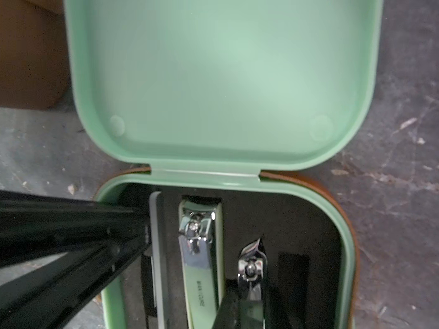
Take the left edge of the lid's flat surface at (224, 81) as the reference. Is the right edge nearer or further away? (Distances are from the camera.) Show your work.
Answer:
Normal (right, down, forward): x=-0.32, y=0.11, z=-0.94
Result: nearer
